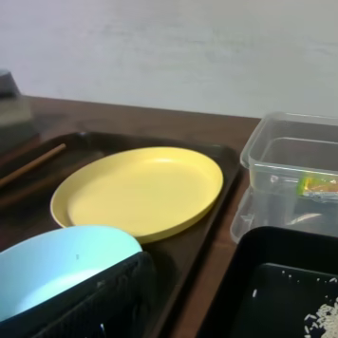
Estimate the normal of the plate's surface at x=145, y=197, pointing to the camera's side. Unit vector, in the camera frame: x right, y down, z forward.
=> (-0.17, -0.84, -0.52)
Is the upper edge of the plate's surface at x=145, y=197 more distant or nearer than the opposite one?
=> More distant
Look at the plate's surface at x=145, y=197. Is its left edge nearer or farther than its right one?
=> Farther
